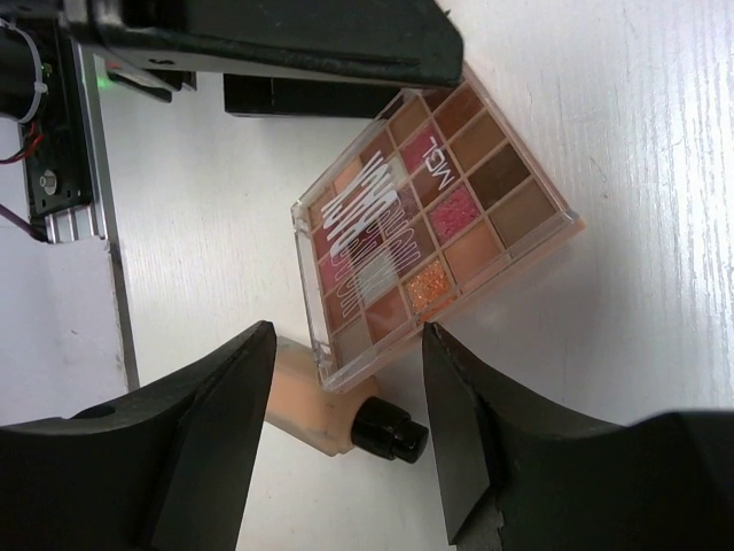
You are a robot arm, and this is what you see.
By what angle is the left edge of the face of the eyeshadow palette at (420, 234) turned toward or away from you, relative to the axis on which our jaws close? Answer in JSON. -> {"direction": "away", "degrees": 41}
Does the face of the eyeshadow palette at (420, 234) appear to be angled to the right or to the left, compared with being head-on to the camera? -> Left.
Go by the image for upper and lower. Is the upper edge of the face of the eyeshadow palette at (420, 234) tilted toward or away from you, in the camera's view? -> Away.
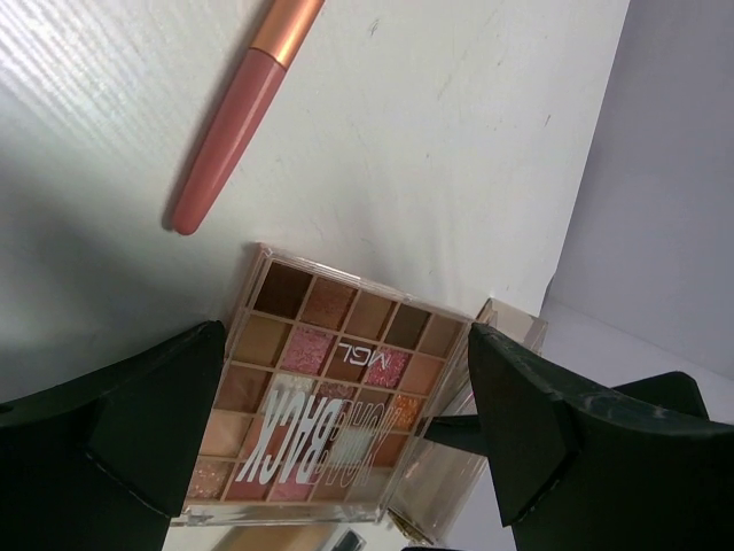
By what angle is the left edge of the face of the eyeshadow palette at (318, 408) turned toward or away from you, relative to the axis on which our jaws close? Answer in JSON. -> {"direction": "toward", "degrees": 29}
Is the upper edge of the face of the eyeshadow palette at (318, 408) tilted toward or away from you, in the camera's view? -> Toward.
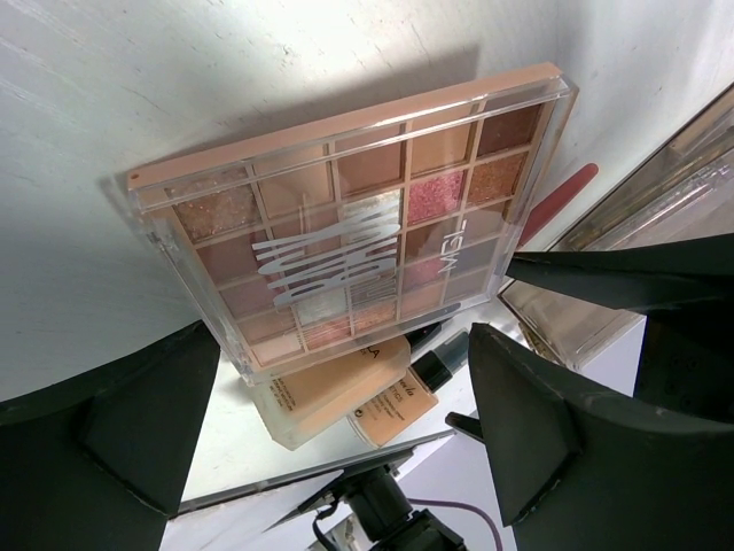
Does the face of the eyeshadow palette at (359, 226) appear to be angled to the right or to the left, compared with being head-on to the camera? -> Right.
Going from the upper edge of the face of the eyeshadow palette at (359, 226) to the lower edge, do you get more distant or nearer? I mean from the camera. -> More distant.
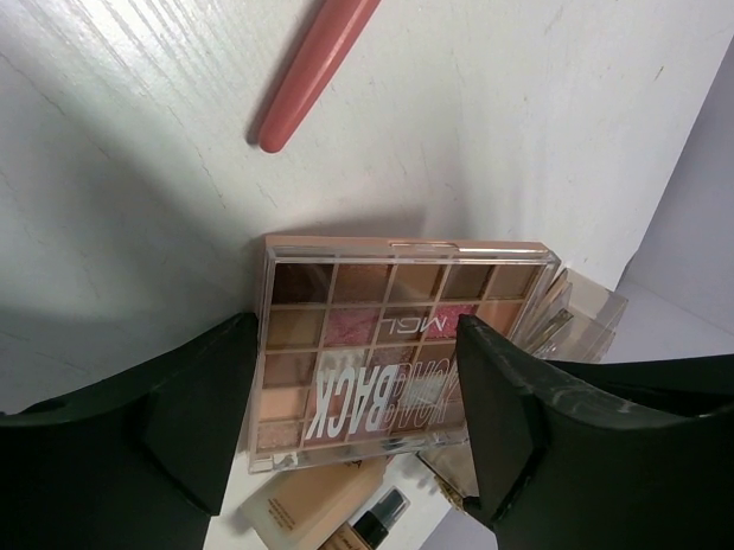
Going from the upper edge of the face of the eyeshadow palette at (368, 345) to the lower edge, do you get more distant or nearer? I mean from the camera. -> More distant.
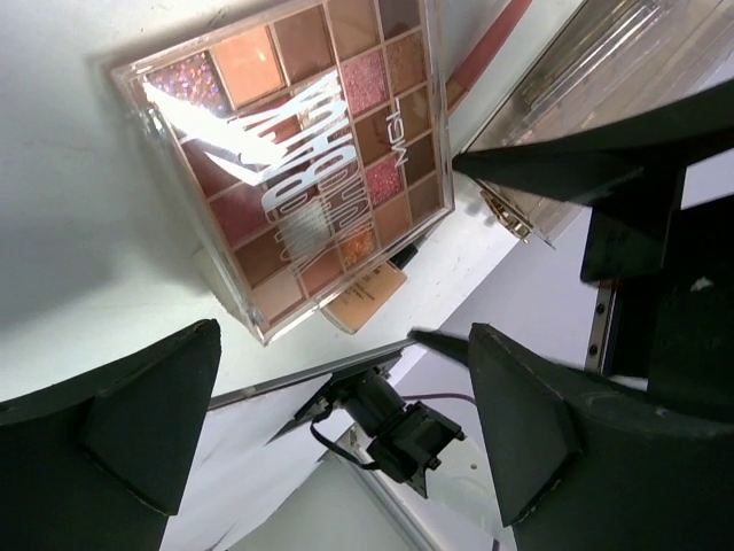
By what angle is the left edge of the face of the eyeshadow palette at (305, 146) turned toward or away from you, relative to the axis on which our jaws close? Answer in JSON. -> {"direction": "toward", "degrees": 40}
